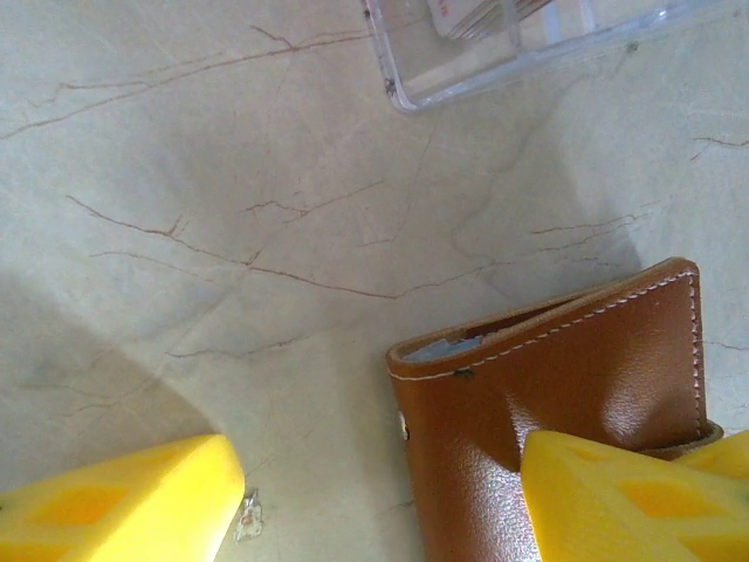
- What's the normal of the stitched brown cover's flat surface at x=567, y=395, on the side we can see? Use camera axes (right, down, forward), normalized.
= [0.30, 0.16, -0.94]
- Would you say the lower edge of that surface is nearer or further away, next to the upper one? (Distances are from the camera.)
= further away
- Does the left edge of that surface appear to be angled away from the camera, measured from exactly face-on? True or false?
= false
